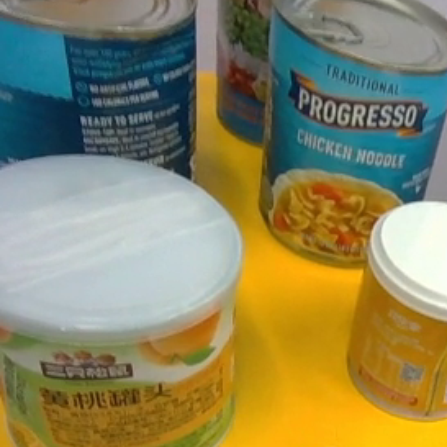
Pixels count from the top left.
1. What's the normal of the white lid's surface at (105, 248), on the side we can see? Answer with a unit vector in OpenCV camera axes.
(0.07, -0.76, -0.65)
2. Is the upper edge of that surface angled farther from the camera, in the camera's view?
yes
